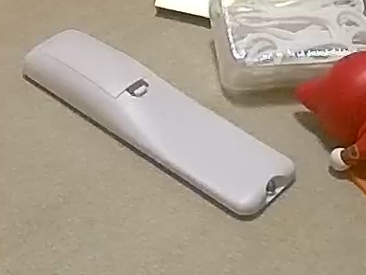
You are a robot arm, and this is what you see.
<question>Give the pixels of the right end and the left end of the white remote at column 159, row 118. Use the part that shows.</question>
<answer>column 282, row 197 and column 36, row 40</answer>
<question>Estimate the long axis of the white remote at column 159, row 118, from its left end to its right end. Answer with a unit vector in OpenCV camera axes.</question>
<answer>[0.77, 0.49, -0.40]</answer>
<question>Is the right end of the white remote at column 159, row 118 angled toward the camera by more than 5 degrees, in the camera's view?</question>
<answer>Yes.</answer>
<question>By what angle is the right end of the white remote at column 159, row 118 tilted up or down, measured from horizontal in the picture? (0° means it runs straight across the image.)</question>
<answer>Down by 33 degrees.</answer>
